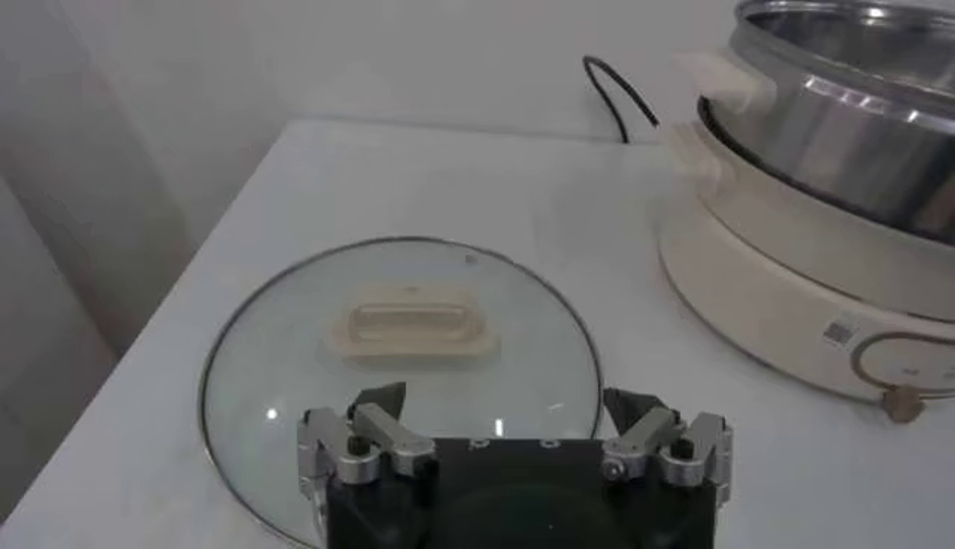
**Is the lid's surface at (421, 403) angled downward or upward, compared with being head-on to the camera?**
Up.

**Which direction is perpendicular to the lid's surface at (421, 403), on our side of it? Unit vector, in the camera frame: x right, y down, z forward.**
[0.10, -0.73, -0.68]

